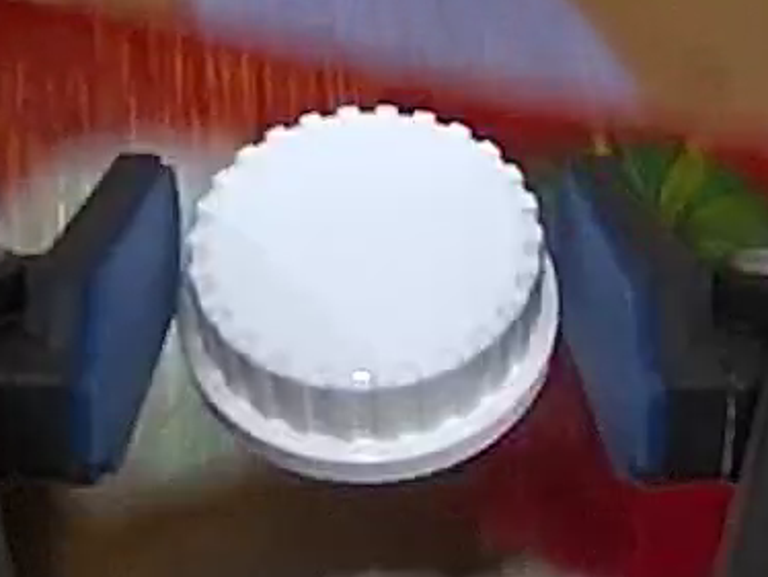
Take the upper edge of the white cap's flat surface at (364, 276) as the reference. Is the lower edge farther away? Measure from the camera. no
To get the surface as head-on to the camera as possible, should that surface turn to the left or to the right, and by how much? turn it to the right by 3°
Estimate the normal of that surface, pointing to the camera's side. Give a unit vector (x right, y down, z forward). [-0.03, -0.56, -0.83]
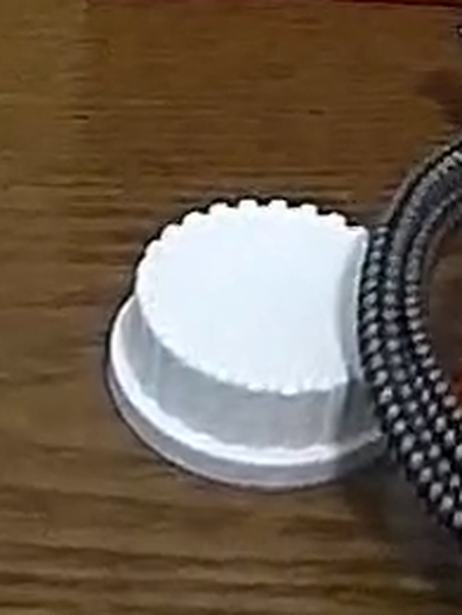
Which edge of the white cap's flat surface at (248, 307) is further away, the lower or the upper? the upper edge
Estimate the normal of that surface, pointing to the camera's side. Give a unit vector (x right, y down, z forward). [0.10, -0.73, -0.67]
